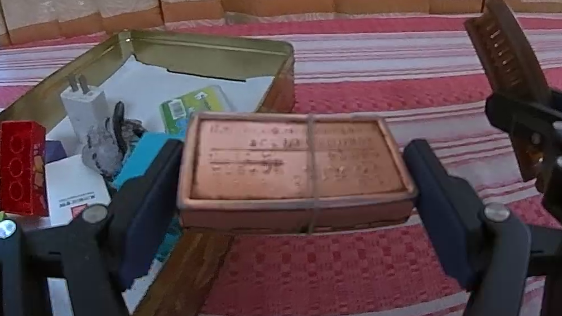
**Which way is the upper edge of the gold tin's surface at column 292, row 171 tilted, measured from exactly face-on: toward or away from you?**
Away from me

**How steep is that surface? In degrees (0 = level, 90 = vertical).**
9°

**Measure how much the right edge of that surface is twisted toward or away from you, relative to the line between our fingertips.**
Away from me by 5°

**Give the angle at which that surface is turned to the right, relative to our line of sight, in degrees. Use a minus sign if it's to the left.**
7

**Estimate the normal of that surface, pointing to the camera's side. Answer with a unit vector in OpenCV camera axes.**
[0.07, -0.63, -0.77]

